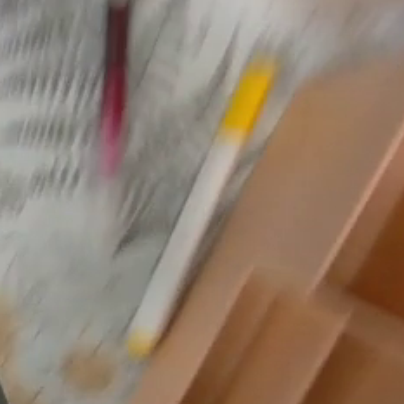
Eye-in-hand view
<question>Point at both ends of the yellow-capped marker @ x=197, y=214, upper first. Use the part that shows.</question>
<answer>x=267, y=58 and x=133, y=358</answer>
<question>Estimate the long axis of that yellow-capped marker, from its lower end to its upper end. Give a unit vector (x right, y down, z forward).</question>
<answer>x=0.38, y=-0.92, z=0.07</answer>
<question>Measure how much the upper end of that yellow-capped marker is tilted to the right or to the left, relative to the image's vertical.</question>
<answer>Right by 24 deg</answer>
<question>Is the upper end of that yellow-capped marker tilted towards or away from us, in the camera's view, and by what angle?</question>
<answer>Away by 3 deg</answer>
